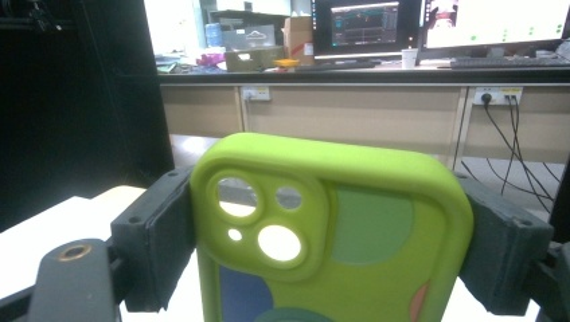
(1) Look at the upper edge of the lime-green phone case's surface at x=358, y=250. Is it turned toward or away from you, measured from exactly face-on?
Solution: toward
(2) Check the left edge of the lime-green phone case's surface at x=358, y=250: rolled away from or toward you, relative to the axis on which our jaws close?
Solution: away
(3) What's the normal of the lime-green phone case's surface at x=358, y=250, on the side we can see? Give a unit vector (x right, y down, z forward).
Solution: [-0.18, 0.29, -0.94]
